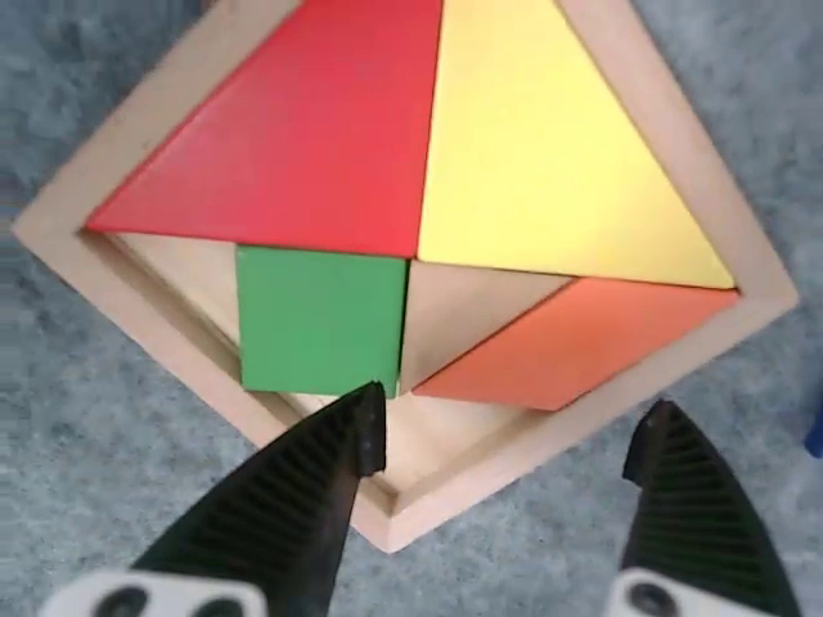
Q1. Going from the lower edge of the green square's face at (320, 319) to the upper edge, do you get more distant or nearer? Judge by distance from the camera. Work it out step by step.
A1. Normal (right, down, forward): (0.01, 0.40, -0.92)
Result: Nearer.

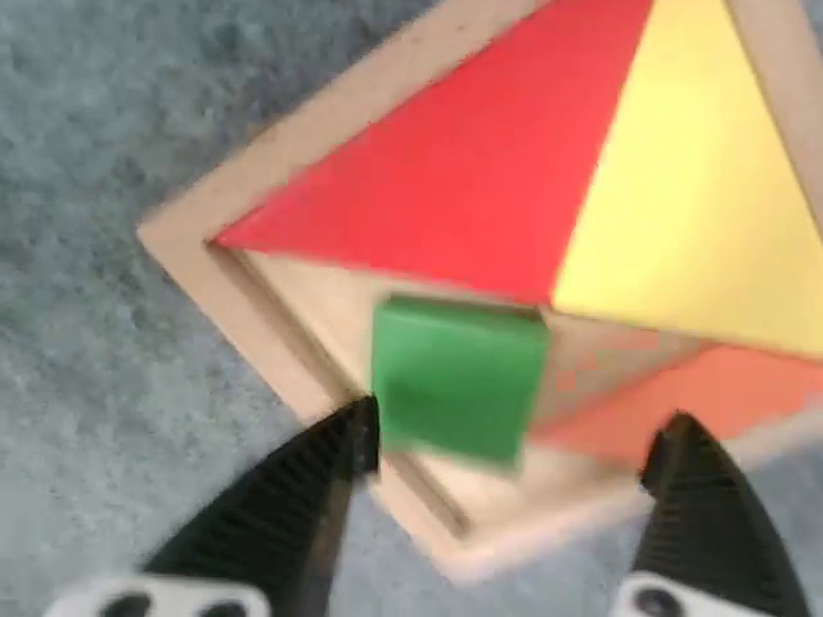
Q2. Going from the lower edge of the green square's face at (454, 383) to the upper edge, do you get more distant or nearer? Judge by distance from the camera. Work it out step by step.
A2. Normal (right, down, forward): (-0.09, 0.46, -0.88)
Result: Nearer.

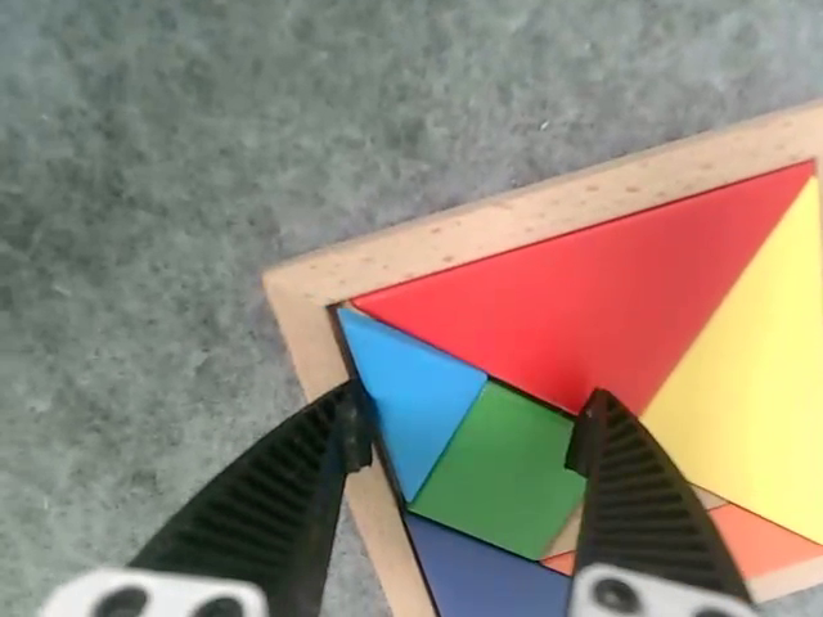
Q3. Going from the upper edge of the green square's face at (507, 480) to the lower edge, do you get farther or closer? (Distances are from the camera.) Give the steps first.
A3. Normal (right, down, forward): (0.11, 0.32, -0.94)
Result: Farther.

